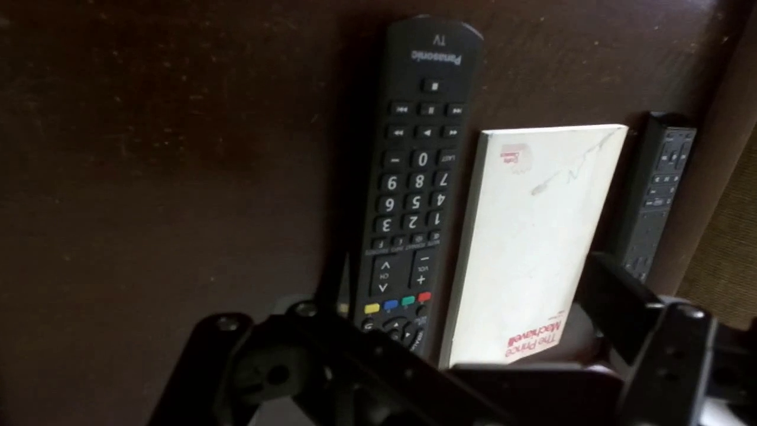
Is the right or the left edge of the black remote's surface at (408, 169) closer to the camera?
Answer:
Left
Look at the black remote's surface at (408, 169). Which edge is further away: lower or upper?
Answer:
Lower
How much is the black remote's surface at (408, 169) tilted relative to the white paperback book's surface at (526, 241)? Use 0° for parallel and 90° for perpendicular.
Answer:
0°
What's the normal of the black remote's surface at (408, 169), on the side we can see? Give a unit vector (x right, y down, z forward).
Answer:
[0.47, 0.39, -0.79]
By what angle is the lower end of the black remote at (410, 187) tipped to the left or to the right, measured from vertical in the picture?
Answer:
8° left
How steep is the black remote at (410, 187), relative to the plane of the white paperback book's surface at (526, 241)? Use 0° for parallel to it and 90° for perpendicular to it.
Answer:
0°
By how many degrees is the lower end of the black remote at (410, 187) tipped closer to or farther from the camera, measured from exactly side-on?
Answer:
22° farther
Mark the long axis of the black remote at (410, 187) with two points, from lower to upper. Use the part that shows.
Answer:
(388, 349) and (435, 16)
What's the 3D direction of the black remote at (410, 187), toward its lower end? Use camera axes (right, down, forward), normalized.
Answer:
[-0.10, 0.91, 0.39]
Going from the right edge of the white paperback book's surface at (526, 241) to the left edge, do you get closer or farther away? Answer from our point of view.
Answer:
Closer
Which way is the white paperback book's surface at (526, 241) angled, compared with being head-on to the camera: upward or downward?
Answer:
Down
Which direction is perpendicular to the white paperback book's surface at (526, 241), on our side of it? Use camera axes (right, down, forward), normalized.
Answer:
[0.46, 0.39, -0.79]
